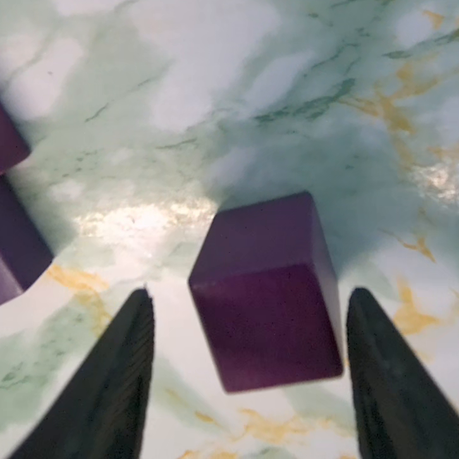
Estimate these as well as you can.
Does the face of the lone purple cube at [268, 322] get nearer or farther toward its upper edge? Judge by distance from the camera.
Nearer
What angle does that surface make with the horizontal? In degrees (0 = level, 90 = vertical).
0 degrees
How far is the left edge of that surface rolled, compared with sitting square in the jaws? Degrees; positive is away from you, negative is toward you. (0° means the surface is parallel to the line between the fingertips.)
7
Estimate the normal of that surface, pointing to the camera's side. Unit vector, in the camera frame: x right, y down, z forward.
[-0.15, 0.48, -0.86]
